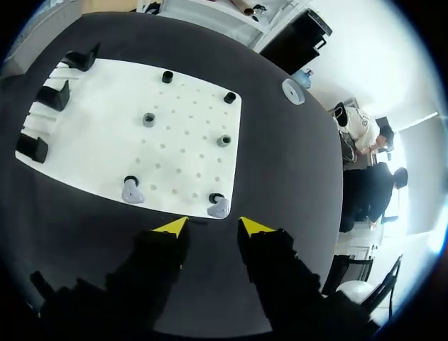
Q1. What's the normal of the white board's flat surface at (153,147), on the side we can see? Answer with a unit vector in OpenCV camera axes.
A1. x=0.44, y=-0.15, z=-0.88

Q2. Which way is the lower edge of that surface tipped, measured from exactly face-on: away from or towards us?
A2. Towards.

